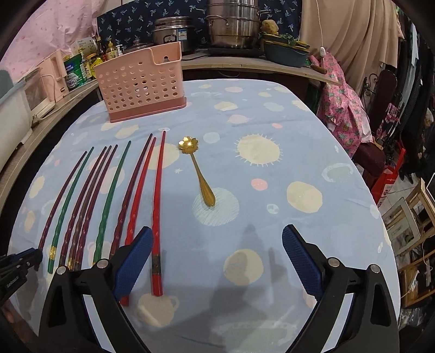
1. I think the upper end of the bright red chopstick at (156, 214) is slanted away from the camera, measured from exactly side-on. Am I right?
yes
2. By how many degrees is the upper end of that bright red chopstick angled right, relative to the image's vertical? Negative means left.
2
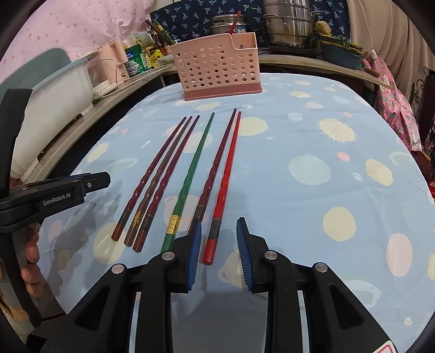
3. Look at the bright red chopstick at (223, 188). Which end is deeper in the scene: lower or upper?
upper
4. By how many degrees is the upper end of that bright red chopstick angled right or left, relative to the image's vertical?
12° right
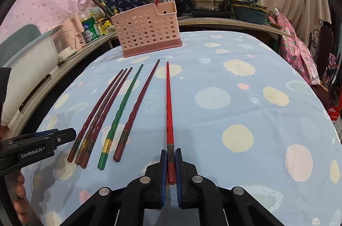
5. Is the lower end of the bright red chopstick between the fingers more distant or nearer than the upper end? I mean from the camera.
nearer
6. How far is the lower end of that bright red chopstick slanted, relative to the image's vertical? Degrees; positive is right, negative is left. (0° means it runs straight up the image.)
2
